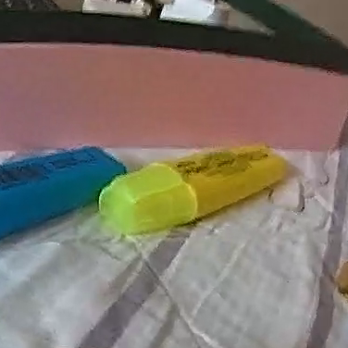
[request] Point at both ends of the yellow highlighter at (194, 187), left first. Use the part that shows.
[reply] (100, 215) and (286, 160)
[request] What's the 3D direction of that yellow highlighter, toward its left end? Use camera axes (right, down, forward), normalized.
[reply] x=-0.65, y=0.19, z=-0.73
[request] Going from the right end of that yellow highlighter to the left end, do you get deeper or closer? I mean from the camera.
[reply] Closer
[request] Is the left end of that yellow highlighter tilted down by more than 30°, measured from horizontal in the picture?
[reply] No
